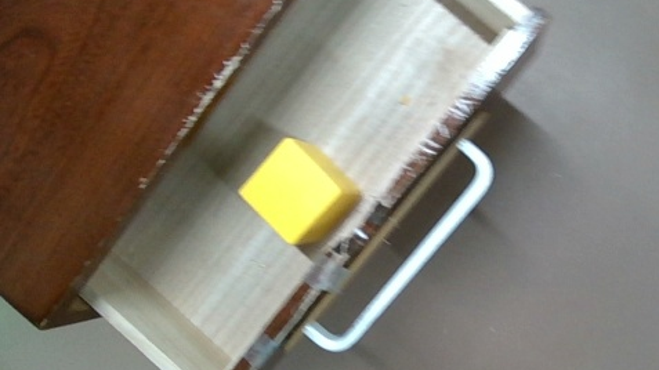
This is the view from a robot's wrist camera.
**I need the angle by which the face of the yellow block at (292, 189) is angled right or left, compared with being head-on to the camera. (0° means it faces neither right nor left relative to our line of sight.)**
23 degrees left

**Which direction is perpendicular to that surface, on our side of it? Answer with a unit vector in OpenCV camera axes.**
x=-0.33, y=-0.05, z=-0.94

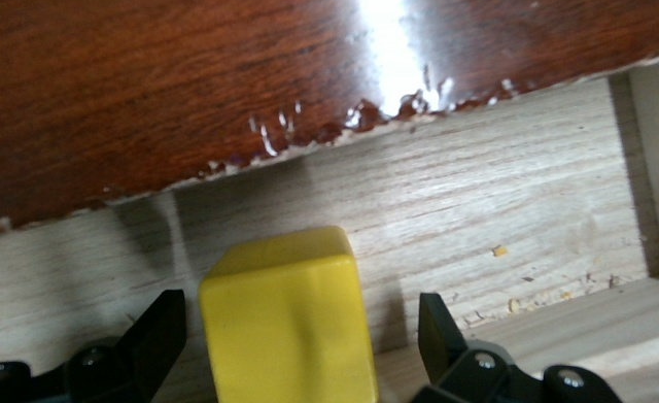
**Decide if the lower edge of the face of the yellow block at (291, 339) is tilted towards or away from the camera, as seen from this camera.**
Away from the camera

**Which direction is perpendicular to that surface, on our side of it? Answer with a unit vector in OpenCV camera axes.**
x=0.05, y=0.11, z=-0.99

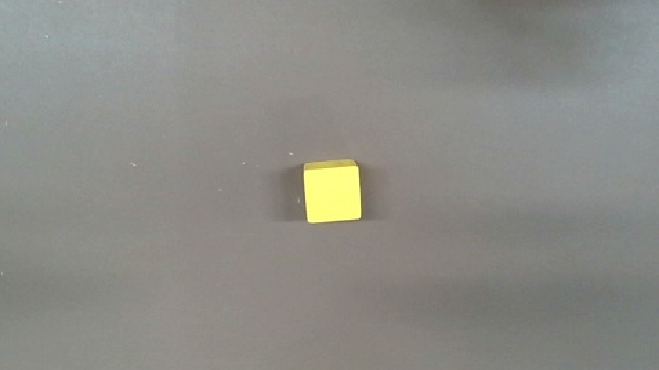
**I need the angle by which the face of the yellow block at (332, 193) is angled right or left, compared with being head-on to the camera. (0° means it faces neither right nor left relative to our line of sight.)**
1 degree right

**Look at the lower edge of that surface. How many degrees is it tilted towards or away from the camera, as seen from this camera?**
10 degrees away from the camera

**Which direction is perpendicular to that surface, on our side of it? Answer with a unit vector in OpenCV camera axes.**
x=0.02, y=0.15, z=-0.99

